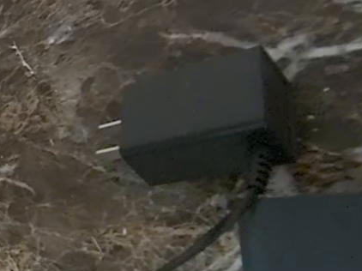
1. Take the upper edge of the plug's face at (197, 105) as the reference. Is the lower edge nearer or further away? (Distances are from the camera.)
nearer
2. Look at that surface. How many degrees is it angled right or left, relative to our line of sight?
26° left
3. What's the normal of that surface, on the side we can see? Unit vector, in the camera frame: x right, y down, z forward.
(-0.43, -0.30, -0.85)
